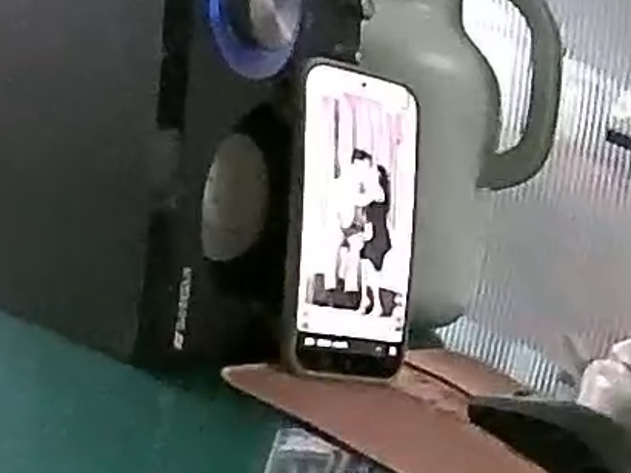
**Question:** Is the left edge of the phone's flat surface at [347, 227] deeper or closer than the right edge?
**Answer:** closer

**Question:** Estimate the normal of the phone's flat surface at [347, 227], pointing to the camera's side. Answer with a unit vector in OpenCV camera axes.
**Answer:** [0.63, 0.11, -0.77]

